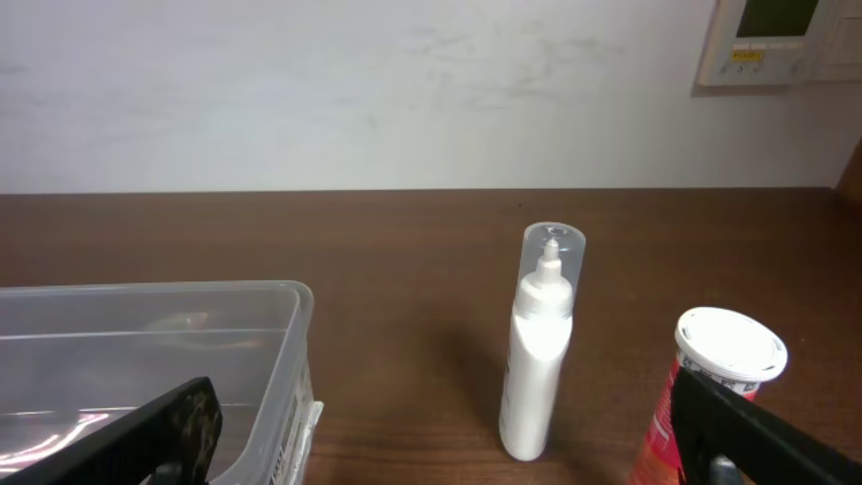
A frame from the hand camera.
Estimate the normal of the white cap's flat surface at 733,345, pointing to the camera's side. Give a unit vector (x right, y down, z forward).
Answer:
(-0.07, -0.85, -0.52)
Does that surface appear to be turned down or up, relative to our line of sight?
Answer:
up
